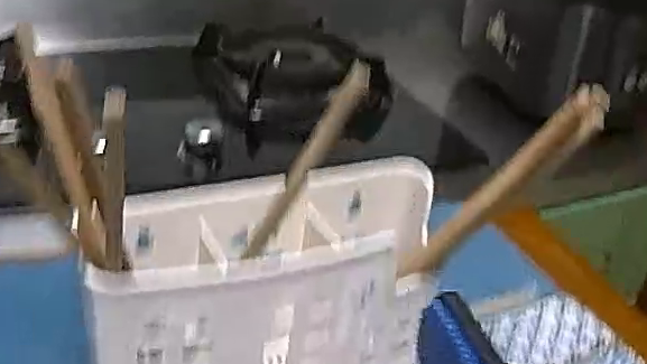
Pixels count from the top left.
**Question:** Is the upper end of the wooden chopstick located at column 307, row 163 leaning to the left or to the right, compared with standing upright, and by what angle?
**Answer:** 24 degrees right

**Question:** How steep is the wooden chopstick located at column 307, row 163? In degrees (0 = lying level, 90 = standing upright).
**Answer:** 66 degrees

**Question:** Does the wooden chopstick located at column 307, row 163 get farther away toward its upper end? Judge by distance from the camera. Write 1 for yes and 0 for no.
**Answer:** 0

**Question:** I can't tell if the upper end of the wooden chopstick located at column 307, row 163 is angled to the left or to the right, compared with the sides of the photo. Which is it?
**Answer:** right

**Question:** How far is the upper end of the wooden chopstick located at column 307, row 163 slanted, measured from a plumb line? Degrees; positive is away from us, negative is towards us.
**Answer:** 0

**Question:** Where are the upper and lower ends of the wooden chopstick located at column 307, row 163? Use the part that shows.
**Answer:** column 367, row 64 and column 245, row 260

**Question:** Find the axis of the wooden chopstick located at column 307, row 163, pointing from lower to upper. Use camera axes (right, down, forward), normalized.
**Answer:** [0.49, -0.76, -0.43]

